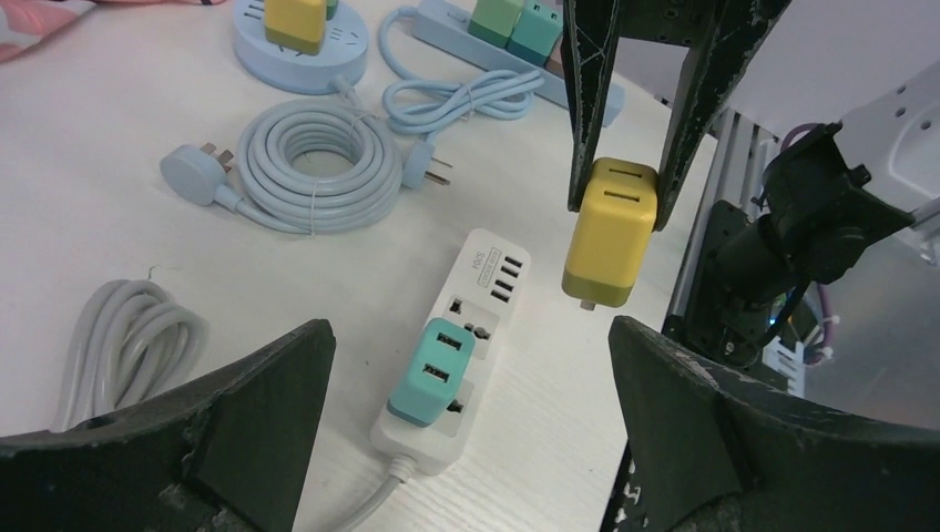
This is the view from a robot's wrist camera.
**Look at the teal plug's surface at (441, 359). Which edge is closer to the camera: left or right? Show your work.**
Normal (right, down, forward): (0.34, -0.53, -0.78)
Result: the left edge

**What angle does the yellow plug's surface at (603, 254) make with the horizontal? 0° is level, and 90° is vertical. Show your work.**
Normal (right, down, forward): (-0.31, 0.60, -0.74)
Up: (0.30, -0.52, -0.80)
Result: 79°

